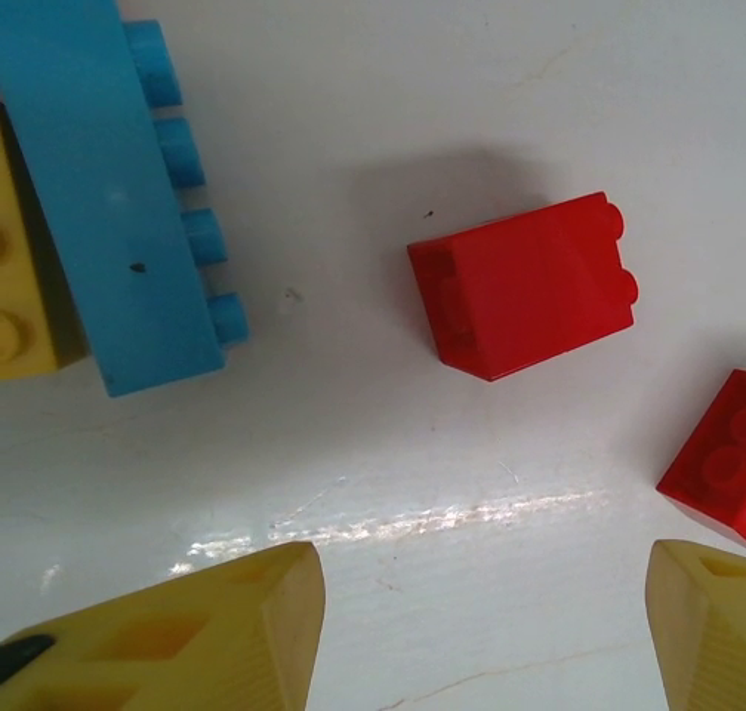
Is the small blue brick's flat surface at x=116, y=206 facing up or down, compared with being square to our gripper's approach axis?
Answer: up
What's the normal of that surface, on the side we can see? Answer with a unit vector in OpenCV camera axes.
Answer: (0.22, 0.12, -0.97)
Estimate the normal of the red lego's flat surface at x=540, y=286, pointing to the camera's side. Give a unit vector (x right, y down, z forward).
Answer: (0.20, 0.08, -0.98)
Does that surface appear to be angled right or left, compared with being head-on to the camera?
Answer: right
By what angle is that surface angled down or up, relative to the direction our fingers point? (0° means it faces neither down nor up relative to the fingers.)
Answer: 20° up
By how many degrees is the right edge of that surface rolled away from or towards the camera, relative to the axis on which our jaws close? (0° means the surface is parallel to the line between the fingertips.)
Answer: 22° away
